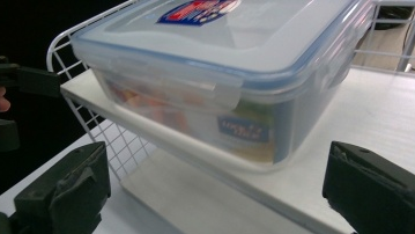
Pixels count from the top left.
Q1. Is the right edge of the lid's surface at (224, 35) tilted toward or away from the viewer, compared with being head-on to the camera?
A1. toward

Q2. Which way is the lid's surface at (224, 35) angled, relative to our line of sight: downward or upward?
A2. up

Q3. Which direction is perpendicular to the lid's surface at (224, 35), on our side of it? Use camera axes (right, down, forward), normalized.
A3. (-0.18, -0.75, -0.63)

